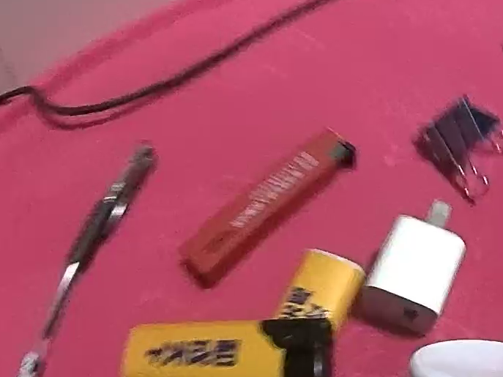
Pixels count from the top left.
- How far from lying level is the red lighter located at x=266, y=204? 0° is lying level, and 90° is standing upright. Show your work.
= Ends: right x=350, y=140; left x=188, y=274
Axis, left to right (right, down, forward): [0.77, -0.59, 0.24]
Up: [-0.20, -0.57, -0.80]
Result: 0°
